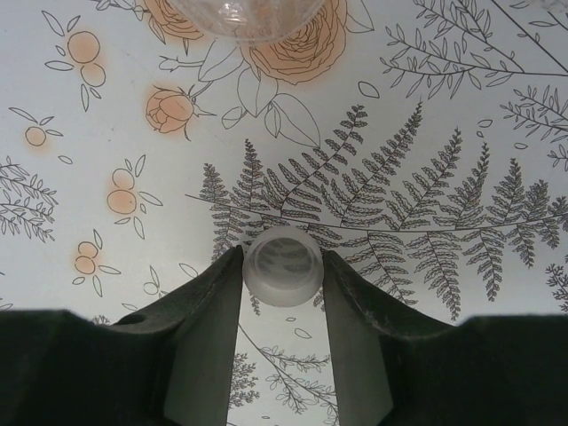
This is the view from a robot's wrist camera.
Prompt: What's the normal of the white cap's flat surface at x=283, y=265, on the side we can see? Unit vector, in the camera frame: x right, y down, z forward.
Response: (-0.04, 0.01, -1.00)

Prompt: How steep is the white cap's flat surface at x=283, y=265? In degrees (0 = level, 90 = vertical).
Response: 16 deg

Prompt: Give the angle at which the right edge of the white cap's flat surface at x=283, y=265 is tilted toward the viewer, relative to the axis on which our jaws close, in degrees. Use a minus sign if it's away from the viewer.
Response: 2

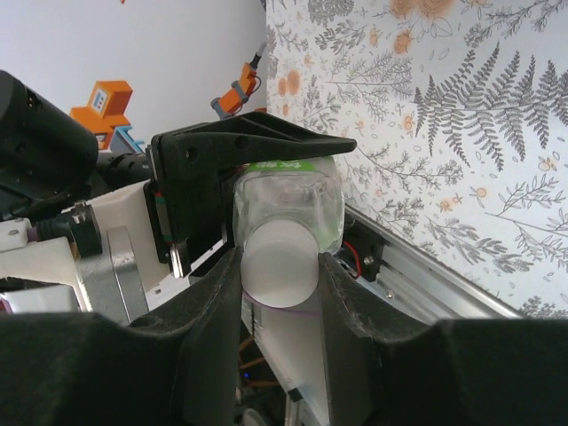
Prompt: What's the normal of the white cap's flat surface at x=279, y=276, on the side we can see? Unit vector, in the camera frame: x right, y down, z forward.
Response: (0.05, 0.28, -0.96)

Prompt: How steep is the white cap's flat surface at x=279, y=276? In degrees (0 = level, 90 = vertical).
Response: 66 deg

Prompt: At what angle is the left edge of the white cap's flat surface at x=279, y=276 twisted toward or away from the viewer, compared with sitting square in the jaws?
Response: toward by 3 deg

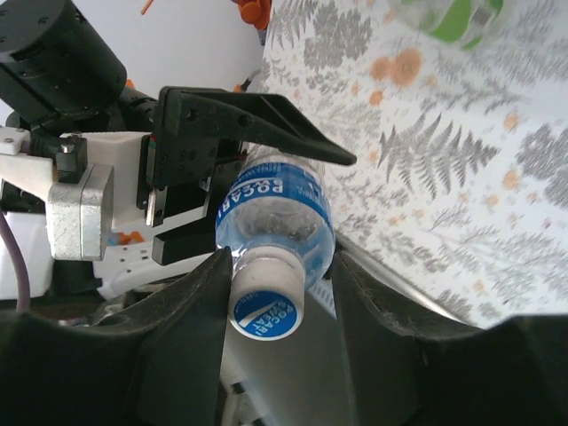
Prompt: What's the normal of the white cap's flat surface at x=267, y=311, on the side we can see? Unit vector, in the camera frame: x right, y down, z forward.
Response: (-0.04, 0.40, -0.92)

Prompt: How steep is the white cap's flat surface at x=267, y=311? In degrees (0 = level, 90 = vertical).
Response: 55 deg

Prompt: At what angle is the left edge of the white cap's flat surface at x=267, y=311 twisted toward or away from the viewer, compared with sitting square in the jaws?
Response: away by 2 deg

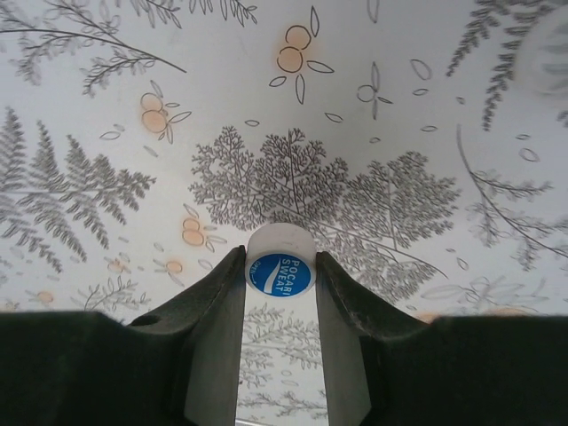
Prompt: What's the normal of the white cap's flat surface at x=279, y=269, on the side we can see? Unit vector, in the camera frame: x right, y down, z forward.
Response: (-0.01, 0.54, -0.84)

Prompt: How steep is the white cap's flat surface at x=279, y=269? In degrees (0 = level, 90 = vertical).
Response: 3 deg

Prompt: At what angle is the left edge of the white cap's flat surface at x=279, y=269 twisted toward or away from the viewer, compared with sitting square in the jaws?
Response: 0 deg

